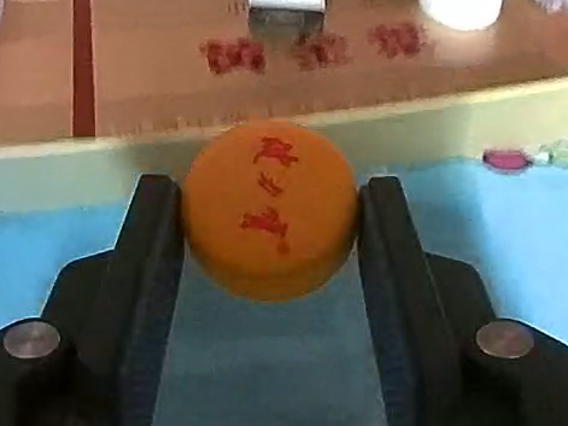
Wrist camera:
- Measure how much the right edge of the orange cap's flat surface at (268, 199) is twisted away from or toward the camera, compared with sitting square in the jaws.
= 0°
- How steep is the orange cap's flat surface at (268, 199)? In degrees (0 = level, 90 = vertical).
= 11°
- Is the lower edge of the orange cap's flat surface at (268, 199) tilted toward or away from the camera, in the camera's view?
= Toward
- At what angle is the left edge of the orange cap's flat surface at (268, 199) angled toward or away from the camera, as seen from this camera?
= 0°
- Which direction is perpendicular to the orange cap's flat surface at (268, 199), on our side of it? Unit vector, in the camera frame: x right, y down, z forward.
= (0.02, -0.33, -0.94)
